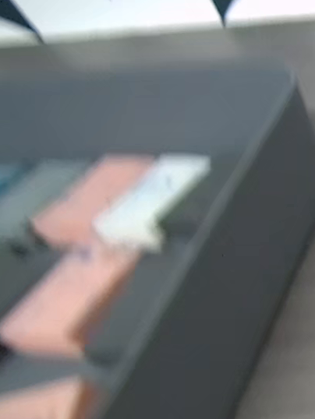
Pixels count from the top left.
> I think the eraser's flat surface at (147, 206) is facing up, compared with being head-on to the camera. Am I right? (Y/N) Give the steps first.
Normal (right, down, forward): [-0.53, -0.73, -0.42]
Result: Y
